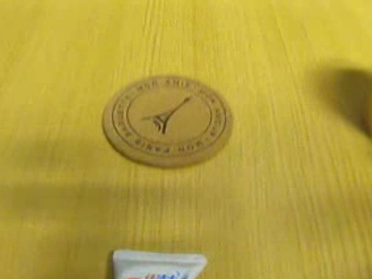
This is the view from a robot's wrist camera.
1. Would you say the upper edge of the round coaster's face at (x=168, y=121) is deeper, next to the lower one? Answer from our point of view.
Yep
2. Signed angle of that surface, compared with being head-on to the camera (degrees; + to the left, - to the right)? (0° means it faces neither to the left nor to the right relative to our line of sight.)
-5
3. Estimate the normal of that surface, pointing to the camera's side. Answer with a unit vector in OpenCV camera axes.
[0.09, -0.64, -0.77]
